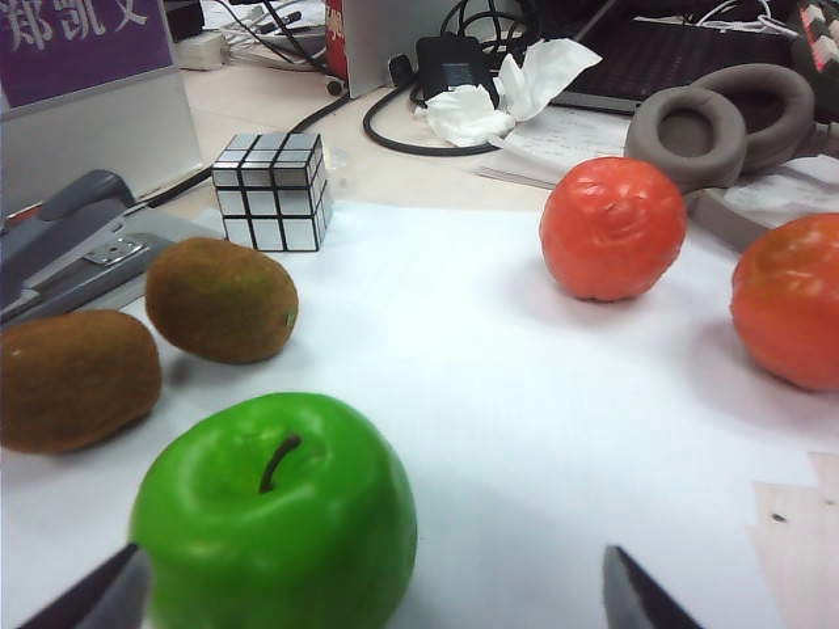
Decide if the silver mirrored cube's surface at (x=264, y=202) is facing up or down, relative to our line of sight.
Down.
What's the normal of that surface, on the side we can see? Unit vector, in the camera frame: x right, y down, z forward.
(-0.02, 0.58, -0.81)
